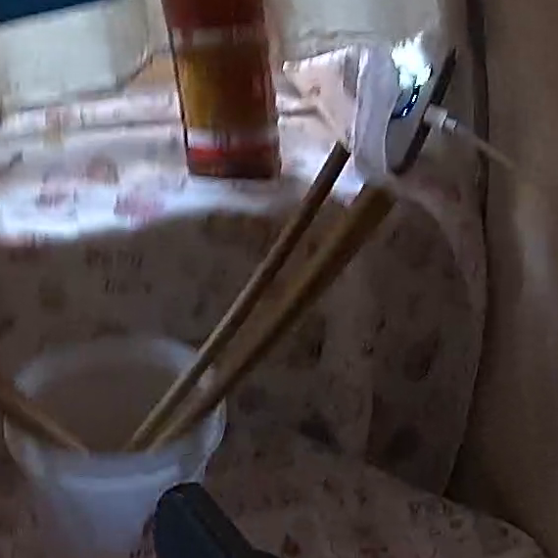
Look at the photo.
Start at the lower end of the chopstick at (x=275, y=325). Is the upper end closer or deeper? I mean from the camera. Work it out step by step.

Ends: upper (x=385, y=187); lower (x=150, y=452)
Axis, lower to upper (right, down, forward): [0.62, -0.70, -0.36]
Result: Closer

